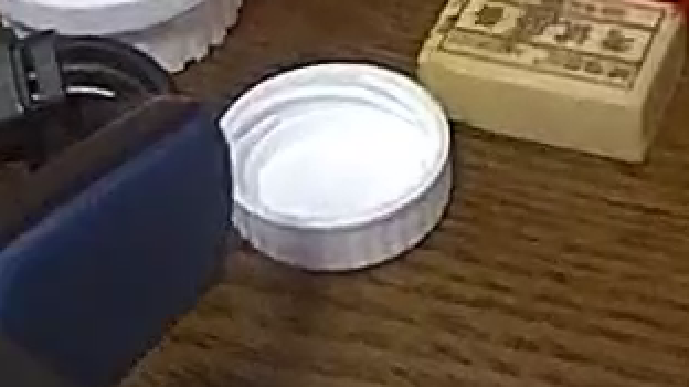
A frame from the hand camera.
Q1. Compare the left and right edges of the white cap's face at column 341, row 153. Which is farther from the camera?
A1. left

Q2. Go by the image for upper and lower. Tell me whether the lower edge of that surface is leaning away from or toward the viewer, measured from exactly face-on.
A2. toward

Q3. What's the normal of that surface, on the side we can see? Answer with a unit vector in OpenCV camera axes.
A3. [-0.13, -0.57, -0.81]

